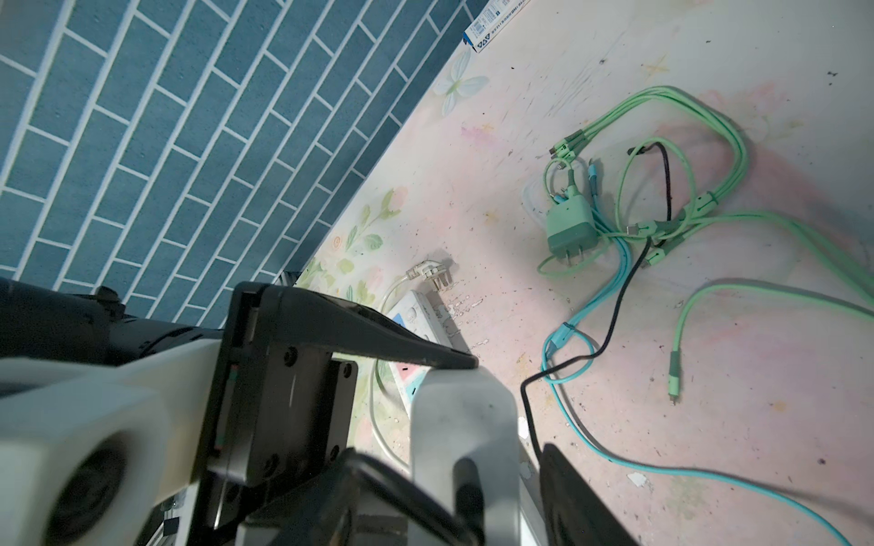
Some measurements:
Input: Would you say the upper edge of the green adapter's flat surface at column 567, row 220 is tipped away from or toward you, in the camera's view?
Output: away
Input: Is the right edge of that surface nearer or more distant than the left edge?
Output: nearer
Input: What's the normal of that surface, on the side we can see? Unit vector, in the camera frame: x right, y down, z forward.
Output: (-0.71, -0.34, -0.61)
